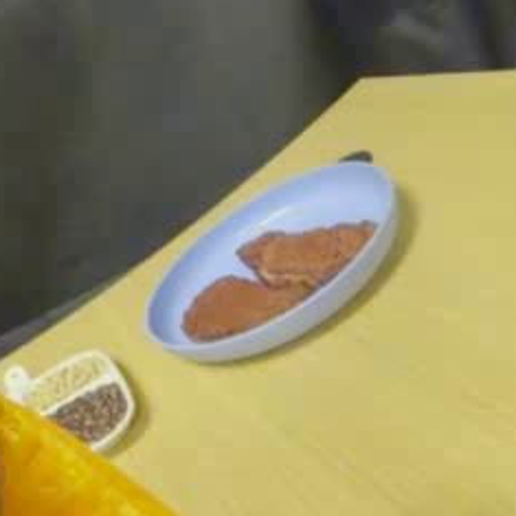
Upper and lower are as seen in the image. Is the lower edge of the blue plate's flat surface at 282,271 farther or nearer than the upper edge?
Nearer.
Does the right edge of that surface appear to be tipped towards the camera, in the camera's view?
Yep.
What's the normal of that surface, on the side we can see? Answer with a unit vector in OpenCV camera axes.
(-0.52, -0.71, -0.48)
